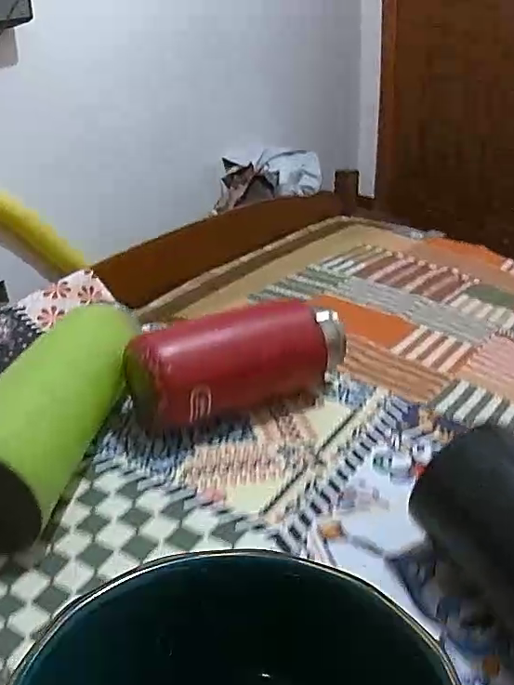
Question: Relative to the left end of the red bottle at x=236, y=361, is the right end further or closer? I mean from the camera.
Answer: further

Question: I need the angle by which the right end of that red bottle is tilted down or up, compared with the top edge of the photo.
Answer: 16° up

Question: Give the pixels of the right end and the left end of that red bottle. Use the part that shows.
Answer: x=344, y=333 and x=129, y=394

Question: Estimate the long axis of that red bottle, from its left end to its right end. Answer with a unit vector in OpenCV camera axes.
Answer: x=0.86, y=-0.24, z=0.46

